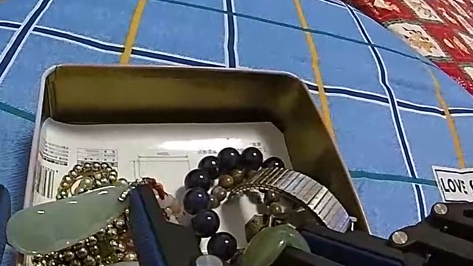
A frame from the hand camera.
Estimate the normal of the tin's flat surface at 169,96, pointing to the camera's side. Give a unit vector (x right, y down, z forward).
[0.29, 0.71, -0.65]

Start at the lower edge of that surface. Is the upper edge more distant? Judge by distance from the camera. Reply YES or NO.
NO

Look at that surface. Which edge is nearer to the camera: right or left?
The left edge

